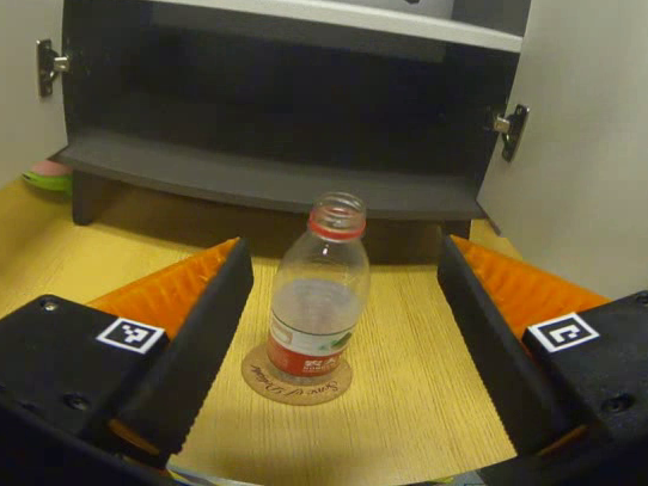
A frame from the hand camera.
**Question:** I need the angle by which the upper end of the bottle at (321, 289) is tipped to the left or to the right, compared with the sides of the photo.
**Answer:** right by 12 degrees

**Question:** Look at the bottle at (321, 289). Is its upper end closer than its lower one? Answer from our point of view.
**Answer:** yep

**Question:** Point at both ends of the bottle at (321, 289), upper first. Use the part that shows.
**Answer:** (341, 192) and (301, 382)

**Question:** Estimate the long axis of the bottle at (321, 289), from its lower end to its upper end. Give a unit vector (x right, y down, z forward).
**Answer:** x=0.14, y=-0.84, z=-0.53

